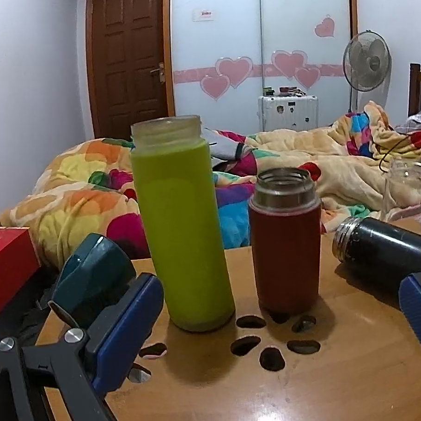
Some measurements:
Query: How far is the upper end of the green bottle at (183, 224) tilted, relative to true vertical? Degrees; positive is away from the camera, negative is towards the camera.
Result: 2
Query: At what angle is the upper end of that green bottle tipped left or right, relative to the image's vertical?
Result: 11 degrees left
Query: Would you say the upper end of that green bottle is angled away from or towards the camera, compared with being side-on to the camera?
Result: towards
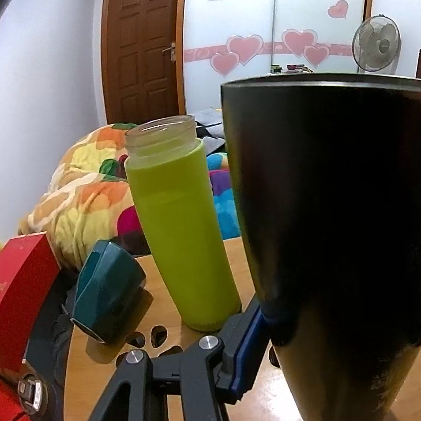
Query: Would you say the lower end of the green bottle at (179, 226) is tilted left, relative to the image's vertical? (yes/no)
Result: no
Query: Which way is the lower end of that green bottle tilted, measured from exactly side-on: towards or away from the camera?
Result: away
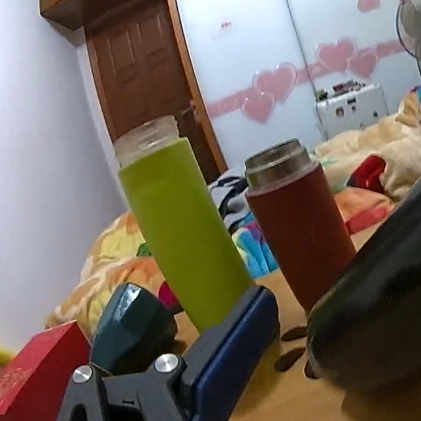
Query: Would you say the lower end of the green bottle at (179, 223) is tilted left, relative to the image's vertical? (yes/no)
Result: no
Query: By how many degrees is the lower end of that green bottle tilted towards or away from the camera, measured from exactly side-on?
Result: 8 degrees away
